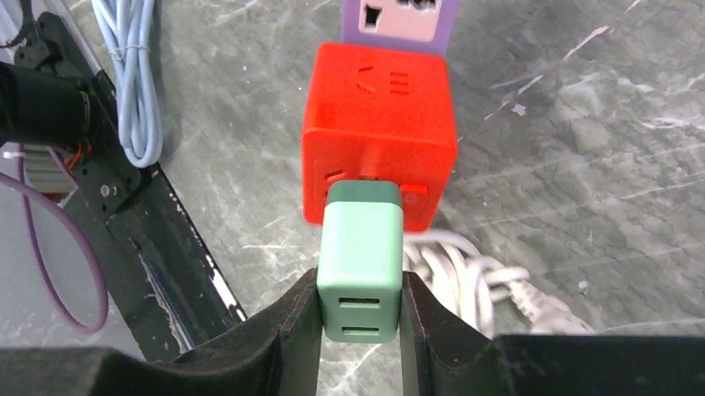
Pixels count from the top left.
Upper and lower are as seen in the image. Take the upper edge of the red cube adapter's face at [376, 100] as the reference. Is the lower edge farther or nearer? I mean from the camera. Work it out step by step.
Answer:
Normal (right, down, forward): x=0.06, y=-0.60, z=-0.80
Result: nearer
